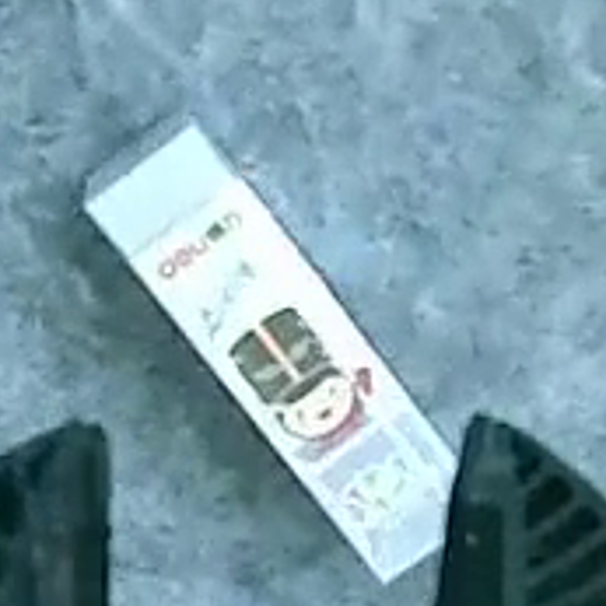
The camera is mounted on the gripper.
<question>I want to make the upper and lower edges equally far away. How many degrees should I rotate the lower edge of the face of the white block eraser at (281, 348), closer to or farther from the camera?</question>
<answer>turn it 17° closer to the camera</answer>
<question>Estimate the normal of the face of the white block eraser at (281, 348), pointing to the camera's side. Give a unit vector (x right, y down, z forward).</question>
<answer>[0.14, 0.26, -0.95]</answer>
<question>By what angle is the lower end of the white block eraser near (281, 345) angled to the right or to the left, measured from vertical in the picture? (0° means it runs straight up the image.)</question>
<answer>38° right</answer>
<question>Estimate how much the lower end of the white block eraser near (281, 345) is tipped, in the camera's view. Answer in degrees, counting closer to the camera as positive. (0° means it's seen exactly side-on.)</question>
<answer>-18</answer>
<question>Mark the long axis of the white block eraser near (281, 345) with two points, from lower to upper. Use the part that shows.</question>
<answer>(439, 549) and (128, 148)</answer>
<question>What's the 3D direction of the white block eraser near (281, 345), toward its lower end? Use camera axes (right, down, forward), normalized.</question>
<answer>[0.58, 0.76, 0.29]</answer>
